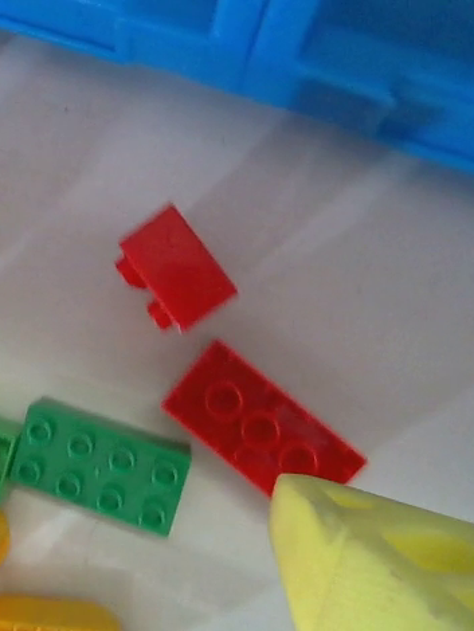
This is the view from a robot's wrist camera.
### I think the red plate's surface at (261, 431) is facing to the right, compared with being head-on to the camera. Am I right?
yes

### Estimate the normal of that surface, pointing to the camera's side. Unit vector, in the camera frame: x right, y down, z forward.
[0.11, 0.01, -0.99]

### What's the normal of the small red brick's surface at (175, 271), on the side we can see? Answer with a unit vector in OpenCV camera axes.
[0.13, 0.01, -0.99]

